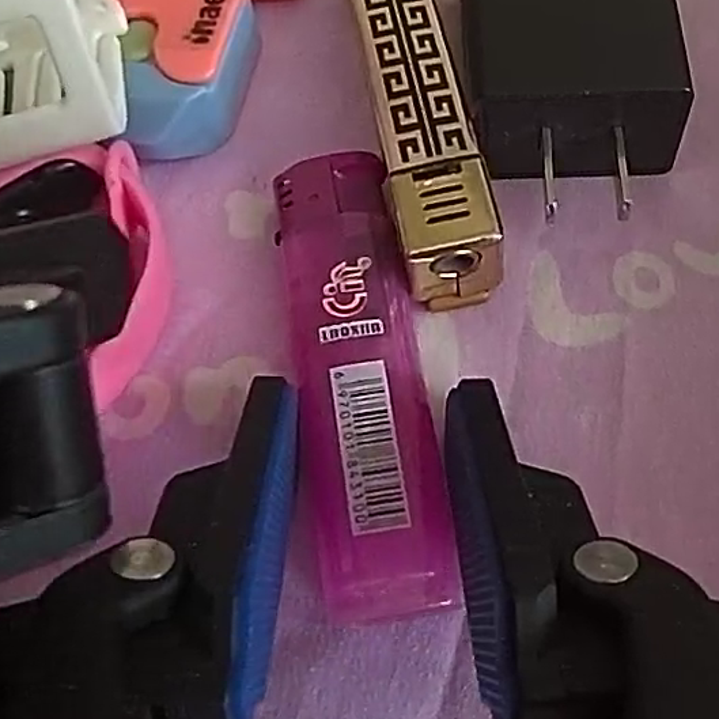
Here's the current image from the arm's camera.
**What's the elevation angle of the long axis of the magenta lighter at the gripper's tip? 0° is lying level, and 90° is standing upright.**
2 degrees

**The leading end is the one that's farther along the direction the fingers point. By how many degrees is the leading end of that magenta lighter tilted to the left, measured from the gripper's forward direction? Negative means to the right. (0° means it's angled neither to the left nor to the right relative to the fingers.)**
11

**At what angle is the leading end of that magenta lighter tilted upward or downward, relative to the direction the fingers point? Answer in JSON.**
{"direction": "up", "degrees": 37}

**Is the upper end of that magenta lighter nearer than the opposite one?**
no

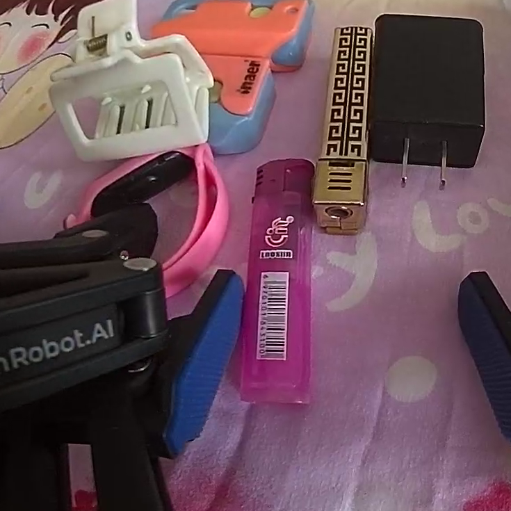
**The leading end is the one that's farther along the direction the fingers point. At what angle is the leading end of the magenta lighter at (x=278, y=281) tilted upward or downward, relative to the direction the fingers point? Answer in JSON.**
{"direction": "up", "degrees": 41}

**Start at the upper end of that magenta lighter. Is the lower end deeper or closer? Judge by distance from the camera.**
closer

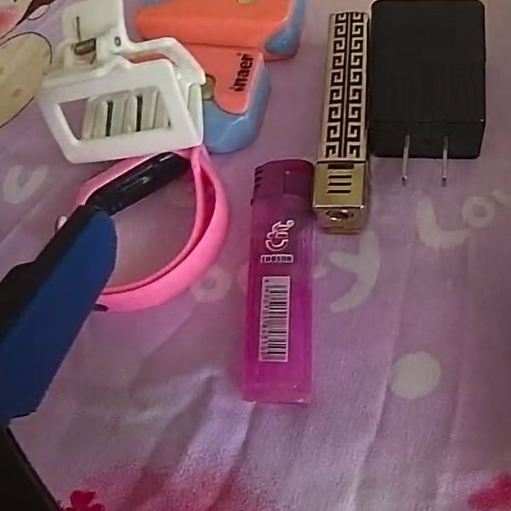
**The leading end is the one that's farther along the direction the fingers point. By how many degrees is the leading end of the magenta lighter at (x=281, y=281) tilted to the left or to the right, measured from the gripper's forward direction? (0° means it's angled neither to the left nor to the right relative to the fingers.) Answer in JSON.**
{"direction": "left", "degrees": 2}

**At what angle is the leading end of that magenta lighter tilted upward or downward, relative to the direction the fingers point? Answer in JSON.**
{"direction": "up", "degrees": 33}

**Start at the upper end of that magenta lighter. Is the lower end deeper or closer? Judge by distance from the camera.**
closer

